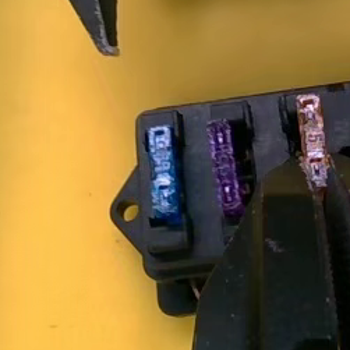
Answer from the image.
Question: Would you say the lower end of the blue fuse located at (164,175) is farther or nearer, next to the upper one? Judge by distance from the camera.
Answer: Nearer

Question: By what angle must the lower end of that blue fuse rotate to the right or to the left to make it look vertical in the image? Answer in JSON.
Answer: {"turn": "left", "degrees": 5}

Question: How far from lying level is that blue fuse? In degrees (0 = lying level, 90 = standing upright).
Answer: 10°

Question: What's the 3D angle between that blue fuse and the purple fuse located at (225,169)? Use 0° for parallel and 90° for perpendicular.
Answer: 13°

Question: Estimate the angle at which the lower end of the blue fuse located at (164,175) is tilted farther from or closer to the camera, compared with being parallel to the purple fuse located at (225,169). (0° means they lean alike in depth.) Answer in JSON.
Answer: {"direction": "closer", "degrees": 13}

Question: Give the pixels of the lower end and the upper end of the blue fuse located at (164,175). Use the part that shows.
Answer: (169,226) and (159,125)

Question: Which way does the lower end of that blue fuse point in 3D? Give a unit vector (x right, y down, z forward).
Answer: (0.10, 0.89, -0.44)

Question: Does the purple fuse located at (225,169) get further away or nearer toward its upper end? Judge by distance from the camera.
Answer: Further away

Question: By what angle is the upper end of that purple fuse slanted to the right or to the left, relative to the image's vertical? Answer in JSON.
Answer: {"direction": "left", "degrees": 11}

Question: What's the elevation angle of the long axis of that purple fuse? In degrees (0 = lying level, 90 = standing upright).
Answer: 3°

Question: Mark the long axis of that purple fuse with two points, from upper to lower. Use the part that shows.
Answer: (216,120) and (234,218)

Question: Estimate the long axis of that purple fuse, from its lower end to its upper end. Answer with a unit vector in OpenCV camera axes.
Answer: (-0.16, -0.96, 0.23)

